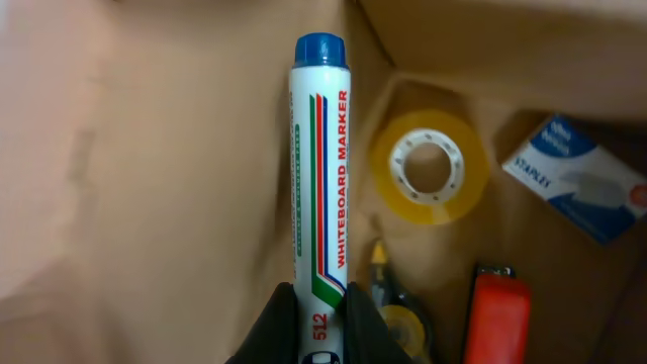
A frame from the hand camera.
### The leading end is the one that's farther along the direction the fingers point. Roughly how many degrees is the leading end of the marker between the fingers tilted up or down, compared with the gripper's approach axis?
up by 71°

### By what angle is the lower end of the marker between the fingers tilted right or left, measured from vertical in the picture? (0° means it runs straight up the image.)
left by 1°

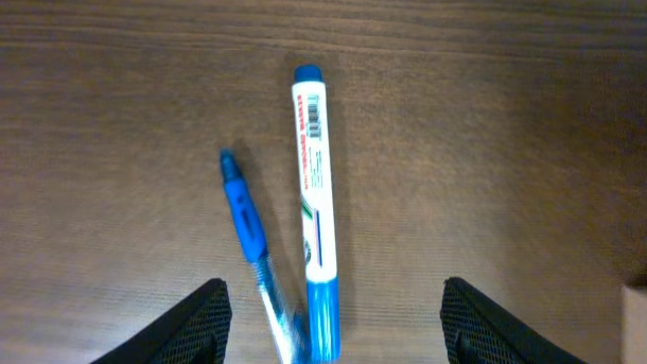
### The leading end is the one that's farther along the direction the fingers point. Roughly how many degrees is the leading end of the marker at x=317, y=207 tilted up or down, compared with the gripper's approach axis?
up by 64°

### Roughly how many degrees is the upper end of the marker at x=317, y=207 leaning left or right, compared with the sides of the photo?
left by 3°

